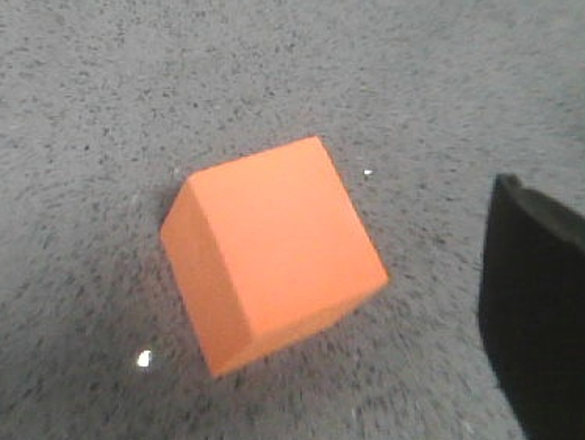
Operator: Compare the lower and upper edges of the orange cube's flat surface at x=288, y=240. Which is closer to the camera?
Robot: The lower edge
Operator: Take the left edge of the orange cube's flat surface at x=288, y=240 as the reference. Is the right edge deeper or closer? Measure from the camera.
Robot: Deeper
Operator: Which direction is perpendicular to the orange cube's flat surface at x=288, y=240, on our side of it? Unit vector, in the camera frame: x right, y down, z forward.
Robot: [0.32, -0.40, -0.86]
